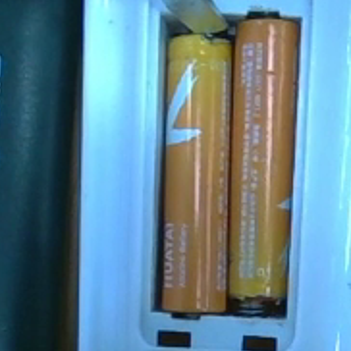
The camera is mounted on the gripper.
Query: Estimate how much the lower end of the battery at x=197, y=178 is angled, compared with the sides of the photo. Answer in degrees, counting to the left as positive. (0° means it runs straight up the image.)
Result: 2
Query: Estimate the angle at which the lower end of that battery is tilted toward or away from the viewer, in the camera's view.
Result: 4° toward the viewer.
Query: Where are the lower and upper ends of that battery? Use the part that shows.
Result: x=193, y=313 and x=201, y=35
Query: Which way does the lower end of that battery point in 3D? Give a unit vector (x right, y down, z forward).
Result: (-0.03, 1.00, -0.08)
